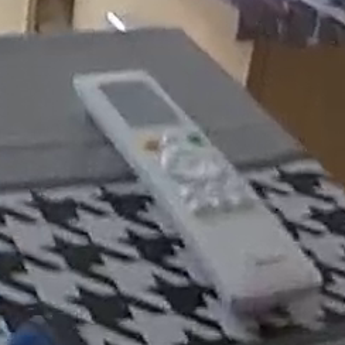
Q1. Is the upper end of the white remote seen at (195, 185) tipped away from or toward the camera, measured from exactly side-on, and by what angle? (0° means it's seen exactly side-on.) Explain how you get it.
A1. Ends: upper (92, 62); lower (290, 312)
Axis, lower to upper (right, down, forward): [-0.46, -0.54, 0.71]
Result: 45 deg away

